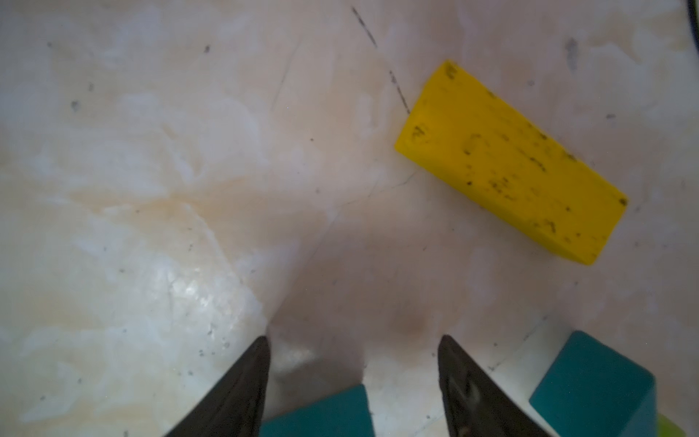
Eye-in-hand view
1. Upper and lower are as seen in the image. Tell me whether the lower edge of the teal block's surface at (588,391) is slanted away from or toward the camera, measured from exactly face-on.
Toward.
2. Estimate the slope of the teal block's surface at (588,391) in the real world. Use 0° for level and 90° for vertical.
87 degrees.
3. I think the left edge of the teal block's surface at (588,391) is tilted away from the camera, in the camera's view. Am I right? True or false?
True.
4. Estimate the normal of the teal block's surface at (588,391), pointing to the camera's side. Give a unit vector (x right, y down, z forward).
(-0.80, -0.55, -0.23)
